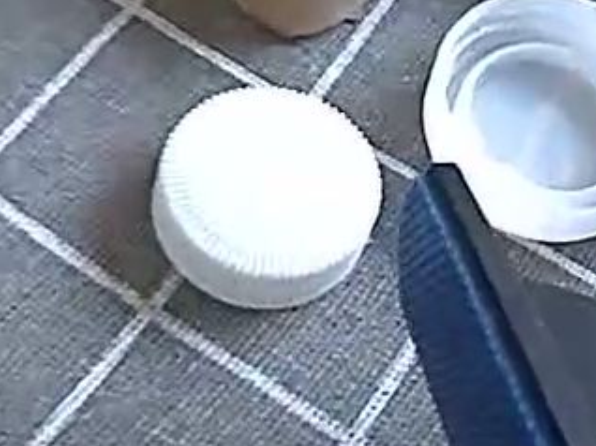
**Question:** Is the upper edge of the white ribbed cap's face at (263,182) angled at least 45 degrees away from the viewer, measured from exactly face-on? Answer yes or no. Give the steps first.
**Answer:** Normal (right, down, forward): (0.23, -0.42, -0.88)
Result: No

